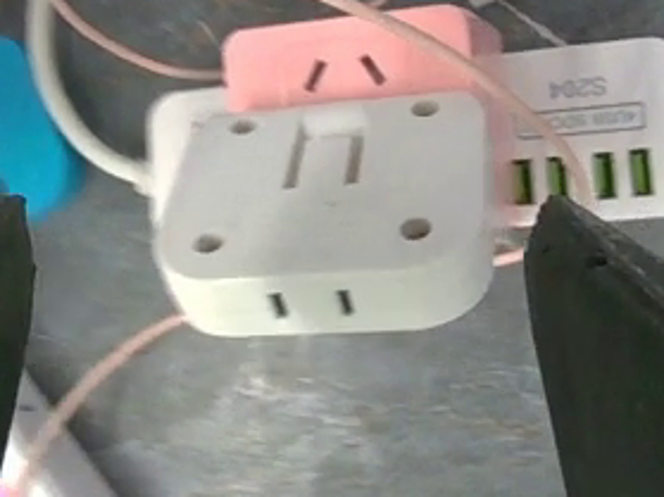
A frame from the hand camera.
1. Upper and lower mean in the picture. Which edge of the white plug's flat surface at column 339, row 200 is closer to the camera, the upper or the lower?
lower
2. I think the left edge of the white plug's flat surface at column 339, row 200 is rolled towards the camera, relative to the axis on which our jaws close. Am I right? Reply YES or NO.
NO
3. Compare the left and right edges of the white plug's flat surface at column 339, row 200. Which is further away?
left
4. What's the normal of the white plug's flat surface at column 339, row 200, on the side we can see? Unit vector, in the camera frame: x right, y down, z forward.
x=-0.16, y=-0.70, z=-0.70
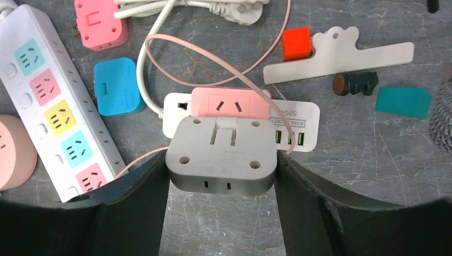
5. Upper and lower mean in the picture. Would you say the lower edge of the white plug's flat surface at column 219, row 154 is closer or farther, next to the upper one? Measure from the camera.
closer
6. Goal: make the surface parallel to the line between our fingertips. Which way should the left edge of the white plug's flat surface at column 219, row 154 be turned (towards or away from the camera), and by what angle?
turn it 2 degrees towards the camera
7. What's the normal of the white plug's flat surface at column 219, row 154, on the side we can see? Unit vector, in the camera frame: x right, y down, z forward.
x=-0.03, y=-0.75, z=-0.66
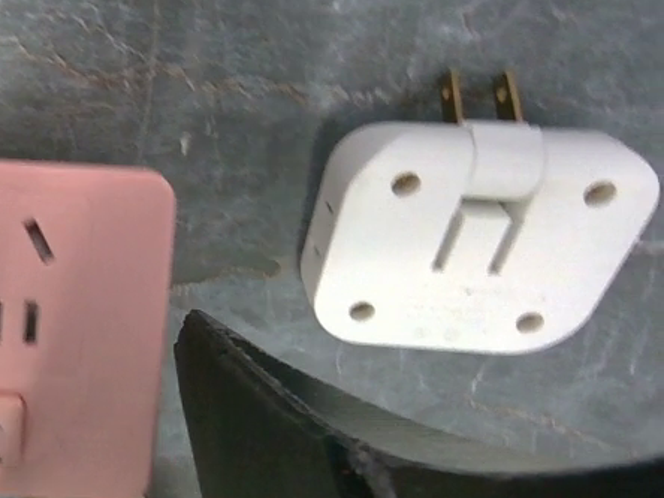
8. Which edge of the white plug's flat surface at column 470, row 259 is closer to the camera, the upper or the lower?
upper
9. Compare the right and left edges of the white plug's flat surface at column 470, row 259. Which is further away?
right
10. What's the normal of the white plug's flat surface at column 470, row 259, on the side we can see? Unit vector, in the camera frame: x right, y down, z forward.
x=0.25, y=0.51, z=-0.82
